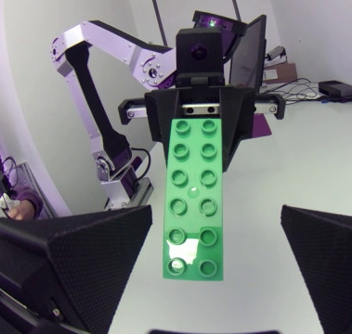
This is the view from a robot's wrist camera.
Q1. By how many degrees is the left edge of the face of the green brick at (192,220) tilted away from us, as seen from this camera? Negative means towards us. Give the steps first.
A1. Normal (right, down, forward): [-0.20, -0.37, -0.91]
Result: 8

